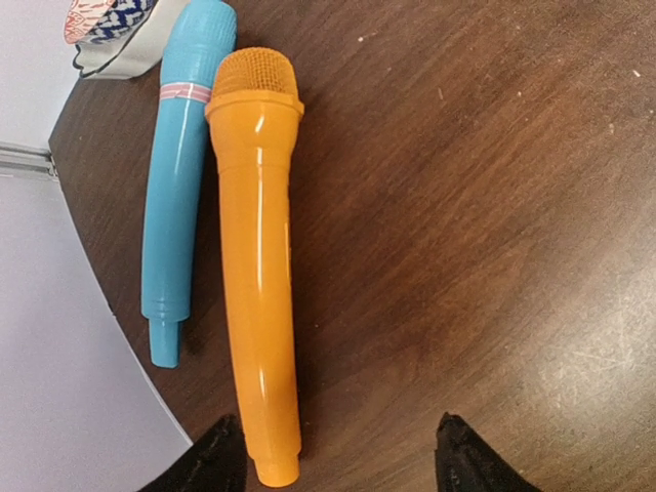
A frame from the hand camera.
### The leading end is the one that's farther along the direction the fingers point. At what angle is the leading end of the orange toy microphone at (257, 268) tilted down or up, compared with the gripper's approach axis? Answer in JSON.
{"direction": "up", "degrees": 71}

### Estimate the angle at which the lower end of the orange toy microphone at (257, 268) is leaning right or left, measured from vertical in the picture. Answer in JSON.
{"direction": "right", "degrees": 4}

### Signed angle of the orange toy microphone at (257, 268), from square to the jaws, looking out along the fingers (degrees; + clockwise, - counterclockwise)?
-2

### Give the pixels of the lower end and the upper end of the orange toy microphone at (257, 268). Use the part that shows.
(282, 486) and (254, 48)

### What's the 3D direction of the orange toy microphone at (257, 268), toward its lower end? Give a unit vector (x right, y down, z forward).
x=0.04, y=1.00, z=0.07

